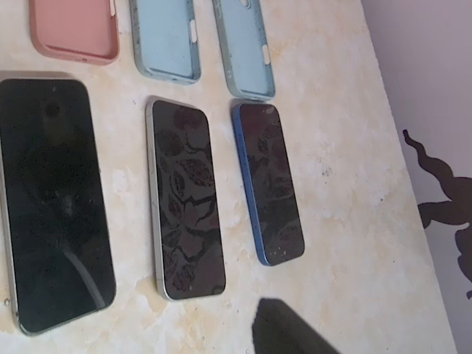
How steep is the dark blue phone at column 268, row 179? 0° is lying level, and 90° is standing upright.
1 deg.

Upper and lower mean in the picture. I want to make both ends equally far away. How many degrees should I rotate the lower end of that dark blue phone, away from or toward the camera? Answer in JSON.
{"turn": "away", "degrees": 2}

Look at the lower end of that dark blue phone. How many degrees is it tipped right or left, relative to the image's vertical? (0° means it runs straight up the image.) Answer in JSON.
{"direction": "right", "degrees": 10}

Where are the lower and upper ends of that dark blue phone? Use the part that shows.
column 283, row 265 and column 255, row 100

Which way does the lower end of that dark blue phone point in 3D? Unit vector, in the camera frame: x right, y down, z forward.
(0.12, 0.99, -0.04)

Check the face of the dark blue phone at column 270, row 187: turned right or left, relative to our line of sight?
Right.

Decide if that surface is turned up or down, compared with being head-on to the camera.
Up.

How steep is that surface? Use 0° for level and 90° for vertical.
1 deg.

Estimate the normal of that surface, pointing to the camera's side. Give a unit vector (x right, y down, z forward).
(0.80, -0.12, -0.59)

